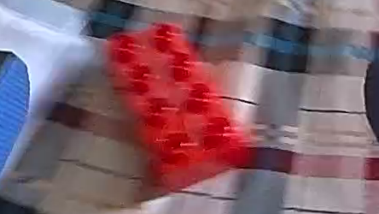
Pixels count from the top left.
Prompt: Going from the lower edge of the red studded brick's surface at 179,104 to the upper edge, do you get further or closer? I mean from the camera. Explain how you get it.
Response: Normal (right, down, forward): [-0.03, -0.50, -0.87]
Result: Further

